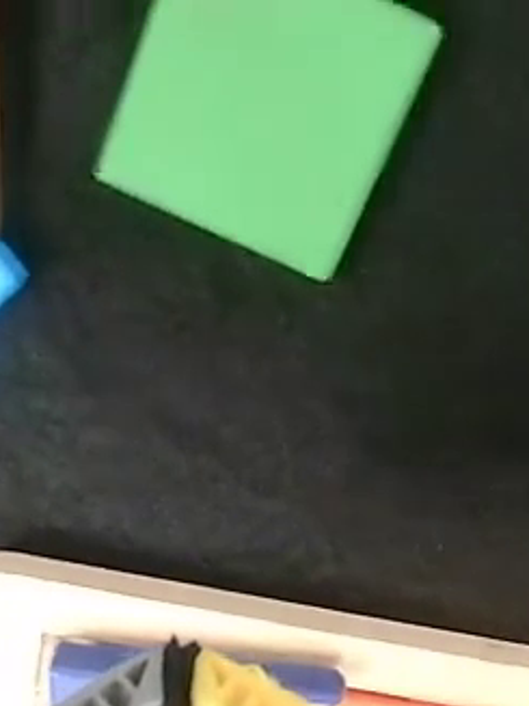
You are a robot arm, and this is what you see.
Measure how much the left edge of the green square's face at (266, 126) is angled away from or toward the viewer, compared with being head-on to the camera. 3° toward.
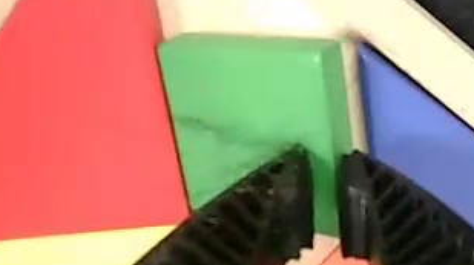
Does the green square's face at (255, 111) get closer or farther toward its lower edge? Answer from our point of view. Farther.
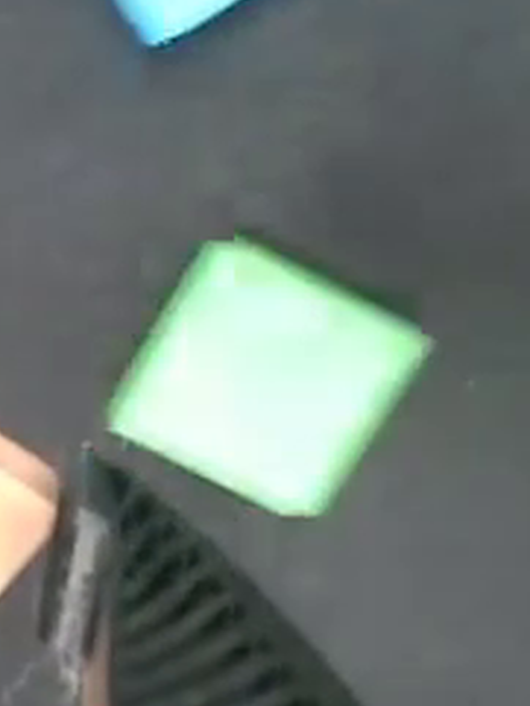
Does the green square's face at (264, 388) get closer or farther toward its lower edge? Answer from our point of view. Farther.
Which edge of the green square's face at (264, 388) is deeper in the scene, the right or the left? Right.
